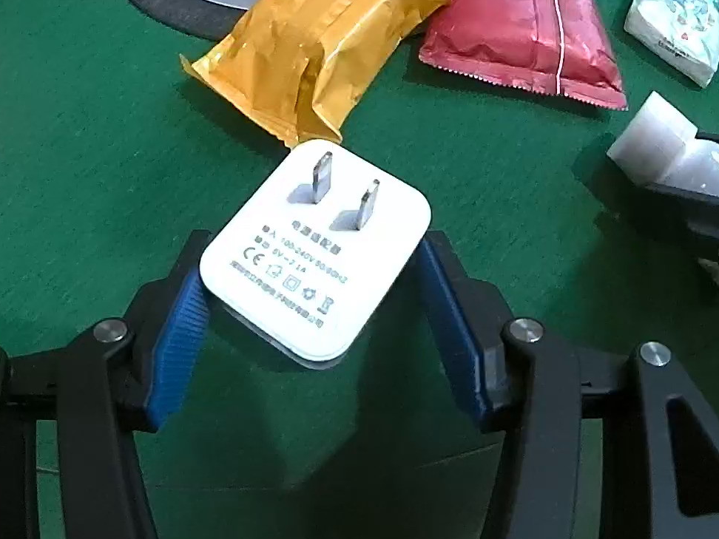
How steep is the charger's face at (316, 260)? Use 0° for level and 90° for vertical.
1 degree
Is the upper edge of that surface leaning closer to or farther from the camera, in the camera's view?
farther
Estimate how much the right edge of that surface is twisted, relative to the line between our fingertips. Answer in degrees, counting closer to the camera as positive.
0
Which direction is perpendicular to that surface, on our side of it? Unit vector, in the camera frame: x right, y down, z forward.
(0.10, -0.30, -0.95)
